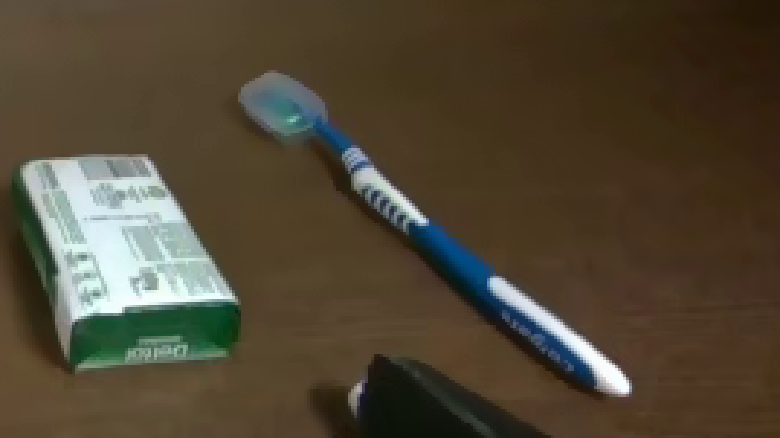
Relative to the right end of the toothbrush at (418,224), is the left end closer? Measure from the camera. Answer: No.
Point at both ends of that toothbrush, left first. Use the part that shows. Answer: (255,77) and (617,403)
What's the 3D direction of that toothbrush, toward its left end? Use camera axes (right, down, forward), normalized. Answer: [-0.56, -0.58, 0.59]
